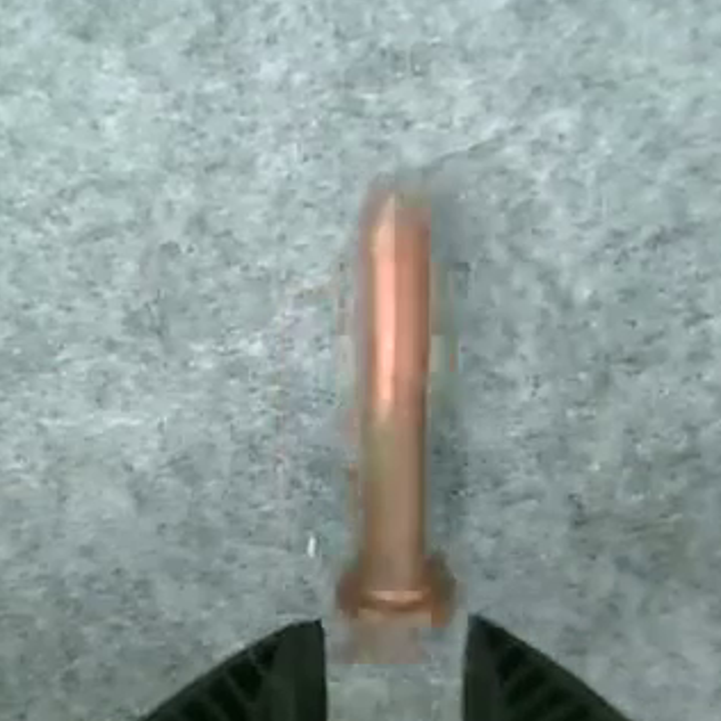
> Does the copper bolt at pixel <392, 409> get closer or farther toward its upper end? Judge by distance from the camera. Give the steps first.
Ends: upper <397, 188>; lower <388, 623>
Axis, lower to upper (right, down, forward): (0.01, -0.95, -0.32)
Result: Closer.
